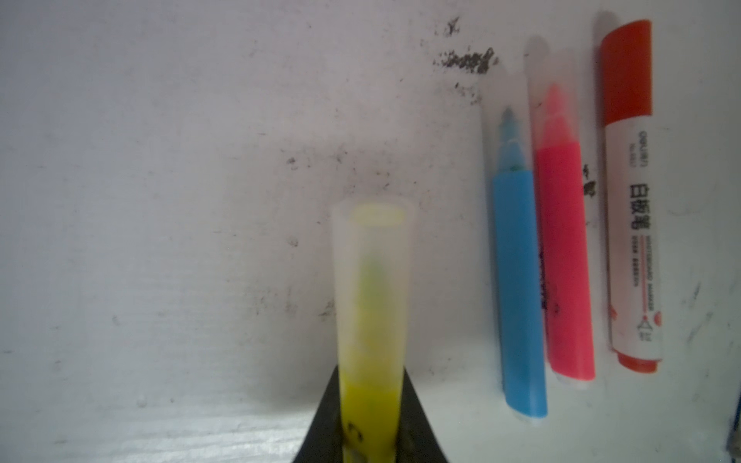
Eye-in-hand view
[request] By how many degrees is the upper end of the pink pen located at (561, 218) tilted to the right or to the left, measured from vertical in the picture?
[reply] 5° left
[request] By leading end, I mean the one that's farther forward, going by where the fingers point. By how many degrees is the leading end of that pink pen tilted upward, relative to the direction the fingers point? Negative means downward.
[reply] 63
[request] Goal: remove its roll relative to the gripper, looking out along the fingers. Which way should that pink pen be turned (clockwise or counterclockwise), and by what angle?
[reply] Turn it 5° CW
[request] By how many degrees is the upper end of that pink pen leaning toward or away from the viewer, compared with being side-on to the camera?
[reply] 1° toward
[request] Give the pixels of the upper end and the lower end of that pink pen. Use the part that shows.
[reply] (548, 55) and (575, 386)
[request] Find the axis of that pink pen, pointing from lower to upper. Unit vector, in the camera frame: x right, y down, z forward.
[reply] (-0.08, -1.00, 0.00)
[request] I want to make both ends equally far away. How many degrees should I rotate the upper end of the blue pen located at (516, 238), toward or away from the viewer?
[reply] Turn it 4° away from the viewer
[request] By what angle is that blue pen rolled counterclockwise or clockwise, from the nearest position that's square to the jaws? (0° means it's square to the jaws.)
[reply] 3° CCW
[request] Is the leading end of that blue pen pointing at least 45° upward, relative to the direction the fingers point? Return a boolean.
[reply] True
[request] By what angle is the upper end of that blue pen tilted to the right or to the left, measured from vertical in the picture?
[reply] 3° left
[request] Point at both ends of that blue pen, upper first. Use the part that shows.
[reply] (507, 69) and (525, 417)
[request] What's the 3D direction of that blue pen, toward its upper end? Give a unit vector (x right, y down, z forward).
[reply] (-0.05, -1.00, -0.01)
